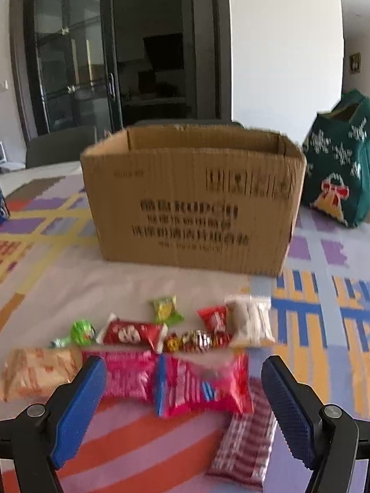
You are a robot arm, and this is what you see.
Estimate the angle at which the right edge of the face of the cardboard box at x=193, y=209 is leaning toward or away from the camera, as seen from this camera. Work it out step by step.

Normal (right, down, forward): x=-0.19, y=0.60, z=-0.78
Result: 11° toward the camera

